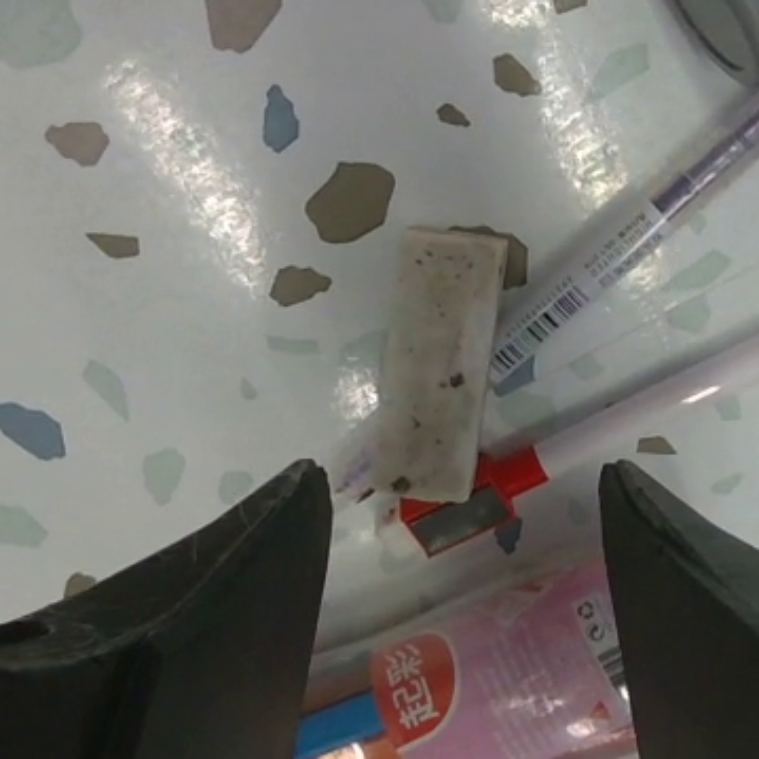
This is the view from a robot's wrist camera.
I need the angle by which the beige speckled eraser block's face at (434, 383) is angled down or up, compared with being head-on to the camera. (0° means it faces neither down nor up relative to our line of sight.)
Down by 11°
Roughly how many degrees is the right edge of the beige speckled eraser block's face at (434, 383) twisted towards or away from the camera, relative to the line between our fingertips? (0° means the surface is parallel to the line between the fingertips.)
Towards by 4°
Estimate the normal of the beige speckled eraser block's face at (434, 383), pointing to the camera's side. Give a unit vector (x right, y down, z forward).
(-0.18, 0.18, -0.97)
